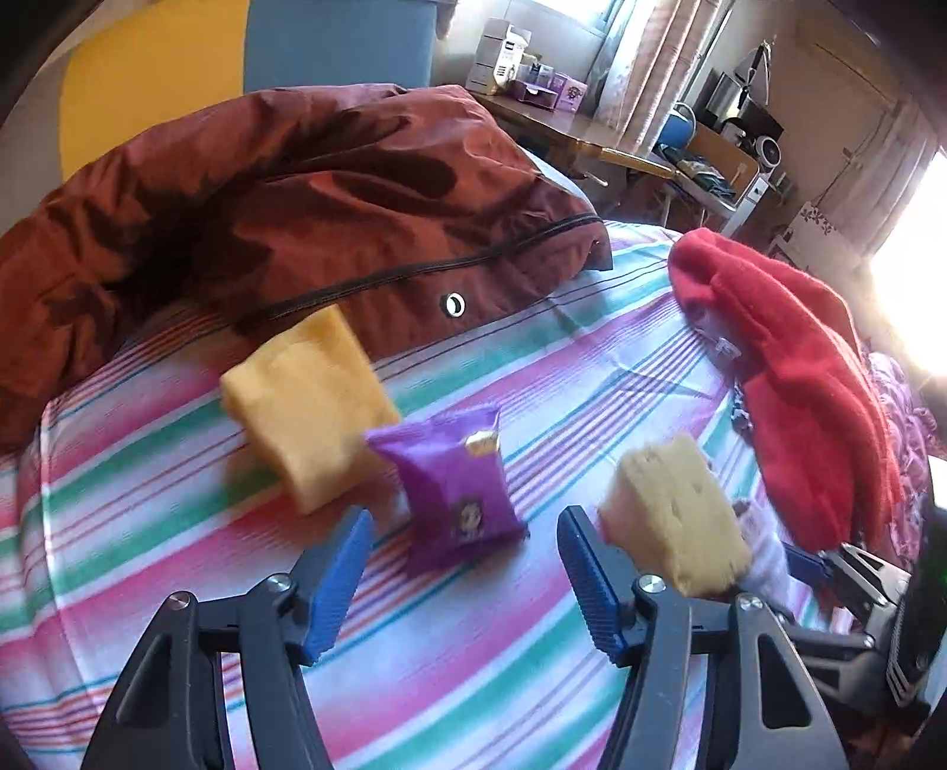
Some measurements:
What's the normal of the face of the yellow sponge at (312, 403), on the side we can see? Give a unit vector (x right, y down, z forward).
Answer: [0.53, -0.32, -0.79]
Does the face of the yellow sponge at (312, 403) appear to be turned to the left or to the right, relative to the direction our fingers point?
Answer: right
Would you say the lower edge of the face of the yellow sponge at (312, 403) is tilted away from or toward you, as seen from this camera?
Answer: toward
